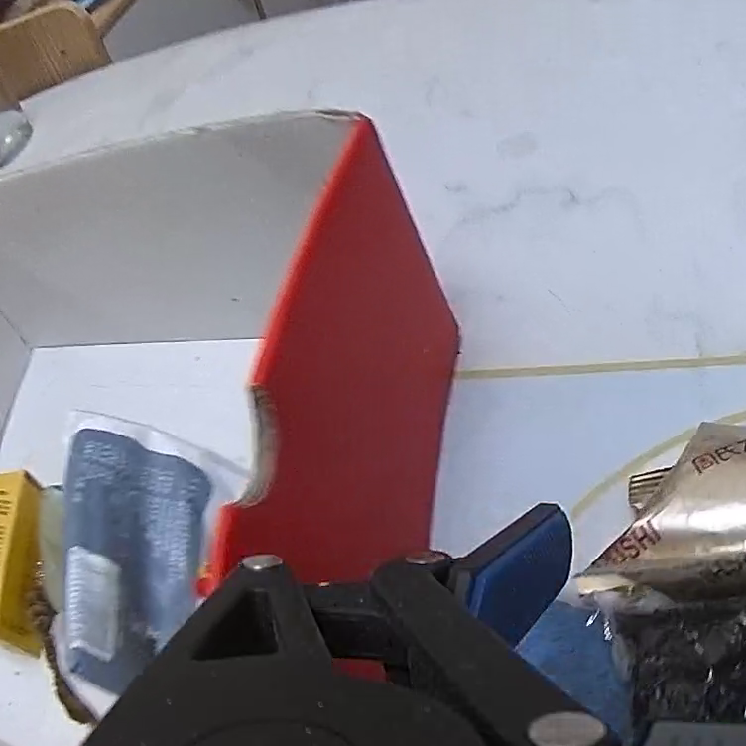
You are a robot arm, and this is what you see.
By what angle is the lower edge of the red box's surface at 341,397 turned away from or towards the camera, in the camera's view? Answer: towards by 1 degree
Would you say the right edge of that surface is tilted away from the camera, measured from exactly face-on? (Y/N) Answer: Y
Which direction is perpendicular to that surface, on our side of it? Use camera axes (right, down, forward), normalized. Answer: [0.89, -0.02, -0.45]
